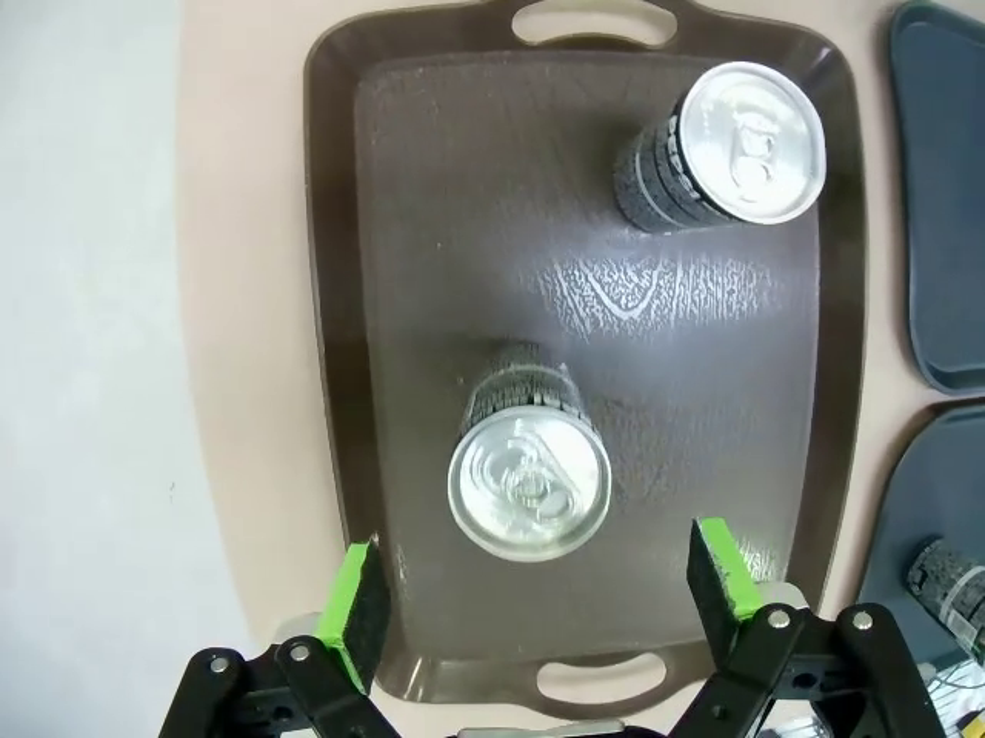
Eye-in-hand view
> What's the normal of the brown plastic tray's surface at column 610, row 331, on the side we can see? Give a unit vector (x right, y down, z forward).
(-0.01, 0.22, -0.98)
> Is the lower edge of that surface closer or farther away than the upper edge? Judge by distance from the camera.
Farther away.
